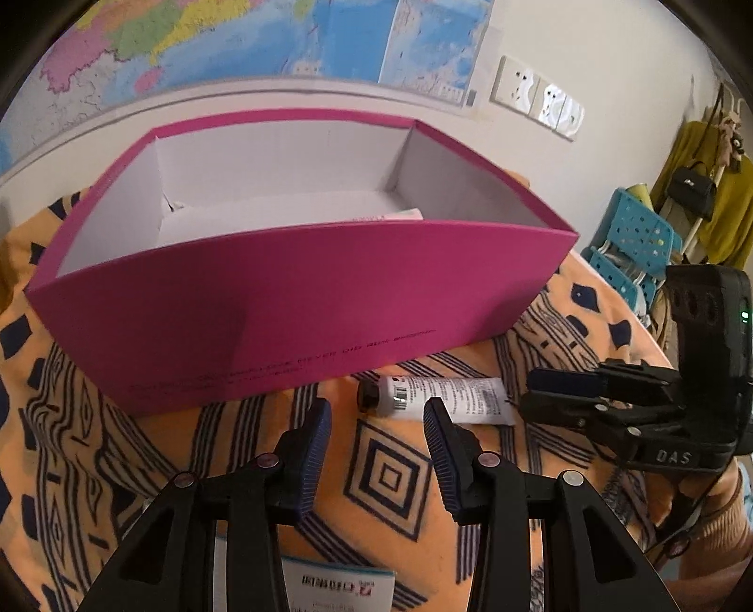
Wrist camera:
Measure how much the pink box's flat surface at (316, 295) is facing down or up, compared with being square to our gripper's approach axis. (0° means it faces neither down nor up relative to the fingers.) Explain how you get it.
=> Normal (right, down, forward): [0.37, 0.72, -0.59]
Fingers: [-0.01, -0.18, 0.98]
Result: Down by 40 deg.
